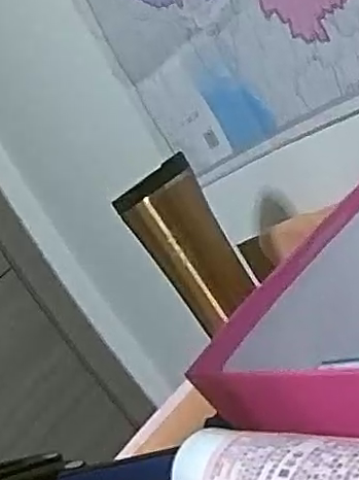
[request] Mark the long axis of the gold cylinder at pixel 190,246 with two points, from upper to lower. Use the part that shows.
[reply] 142,178 and 241,312
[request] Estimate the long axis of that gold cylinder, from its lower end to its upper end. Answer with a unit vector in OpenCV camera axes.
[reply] [-0.60, -0.77, -0.21]
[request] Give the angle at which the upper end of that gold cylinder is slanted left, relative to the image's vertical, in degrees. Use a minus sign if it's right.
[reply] 36
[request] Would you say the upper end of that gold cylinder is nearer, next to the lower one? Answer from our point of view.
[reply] Yes.
